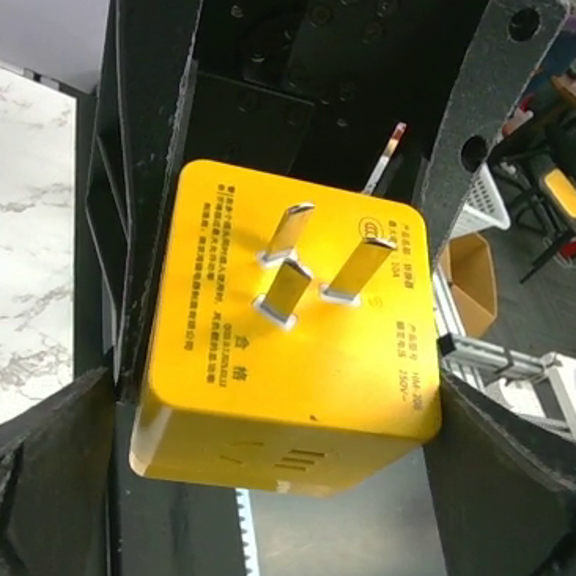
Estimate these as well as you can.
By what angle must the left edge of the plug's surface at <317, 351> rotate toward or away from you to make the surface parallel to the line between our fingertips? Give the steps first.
Normal (right, down, forward): [0.28, -0.48, -0.83]
Line between the fingertips: [1.00, -0.01, 0.02]
Result: Turn it 16 degrees away from me
